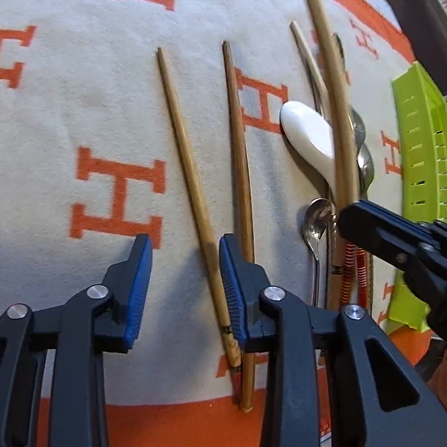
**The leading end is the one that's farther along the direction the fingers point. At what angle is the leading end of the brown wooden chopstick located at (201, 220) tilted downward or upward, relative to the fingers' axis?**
Up by 69 deg

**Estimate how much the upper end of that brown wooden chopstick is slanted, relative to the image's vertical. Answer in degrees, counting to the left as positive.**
13

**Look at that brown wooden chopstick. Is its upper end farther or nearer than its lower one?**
Nearer

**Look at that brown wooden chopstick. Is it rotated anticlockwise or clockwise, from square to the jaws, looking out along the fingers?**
Anticlockwise

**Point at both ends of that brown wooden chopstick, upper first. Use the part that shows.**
(160, 47) and (240, 391)

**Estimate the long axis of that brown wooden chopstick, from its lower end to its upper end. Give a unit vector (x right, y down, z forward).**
[-0.22, -0.97, -0.12]

